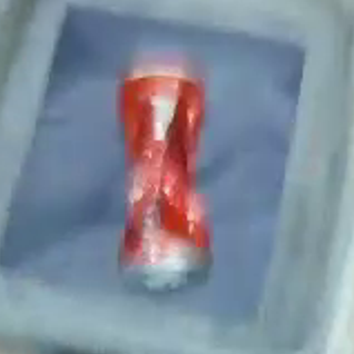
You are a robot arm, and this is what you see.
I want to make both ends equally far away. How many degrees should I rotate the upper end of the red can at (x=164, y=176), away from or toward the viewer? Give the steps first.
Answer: Ends: upper (x=159, y=65); lower (x=168, y=288)
Axis, lower to upper (right, down, forward): x=-0.04, y=-0.95, z=0.32
Result: turn it toward the viewer by 19°
